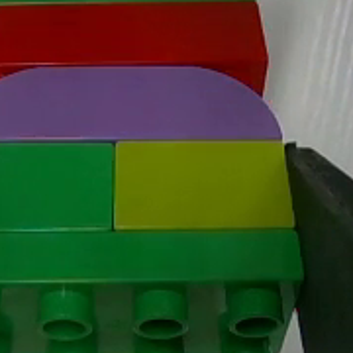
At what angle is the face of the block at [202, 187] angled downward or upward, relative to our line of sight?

31 deg upward

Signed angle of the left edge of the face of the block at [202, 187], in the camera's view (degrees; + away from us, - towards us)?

-4

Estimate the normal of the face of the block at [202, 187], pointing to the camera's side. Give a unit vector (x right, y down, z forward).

x=0.03, y=-0.53, z=-0.85

